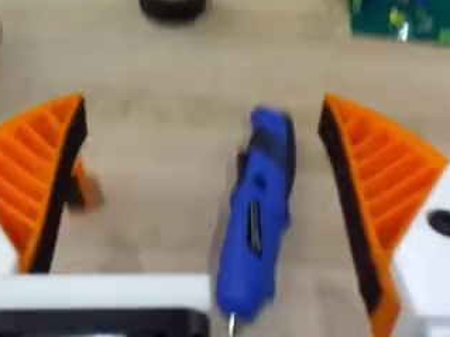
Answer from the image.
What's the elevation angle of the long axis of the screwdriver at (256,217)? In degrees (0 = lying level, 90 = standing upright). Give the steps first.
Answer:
Ends: lower (232,336); upper (278,110)
Axis, upper to lower (right, down, forward): (-0.23, 0.84, -0.48)
Up: (0.08, -0.45, -0.89)
Result: 2°
